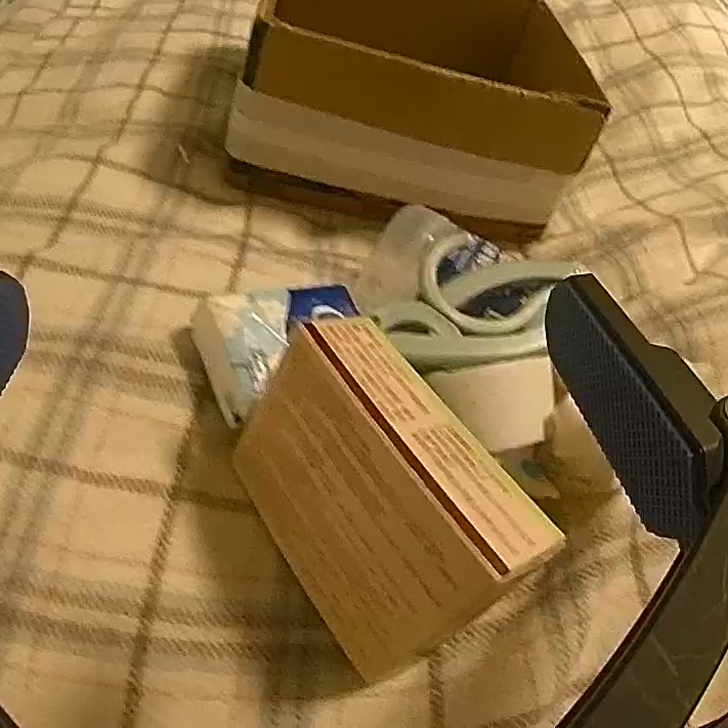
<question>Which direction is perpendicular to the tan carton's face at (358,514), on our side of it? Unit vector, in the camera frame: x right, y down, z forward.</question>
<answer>(-0.71, 0.07, -0.70)</answer>
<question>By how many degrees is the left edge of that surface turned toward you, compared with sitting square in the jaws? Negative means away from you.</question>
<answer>-53</answer>
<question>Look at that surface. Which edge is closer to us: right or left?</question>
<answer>Right.</answer>
